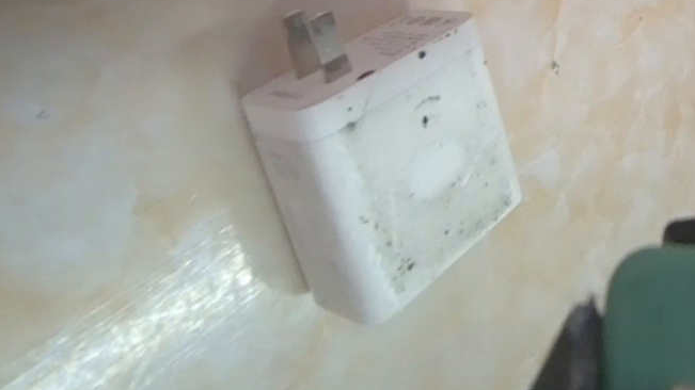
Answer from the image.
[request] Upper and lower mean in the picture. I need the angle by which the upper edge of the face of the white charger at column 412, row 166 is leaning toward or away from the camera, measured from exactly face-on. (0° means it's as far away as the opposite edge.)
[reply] Toward by 12°
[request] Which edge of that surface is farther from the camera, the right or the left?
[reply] Right
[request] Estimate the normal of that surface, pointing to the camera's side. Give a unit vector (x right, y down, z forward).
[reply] x=0.53, y=0.19, z=-0.82
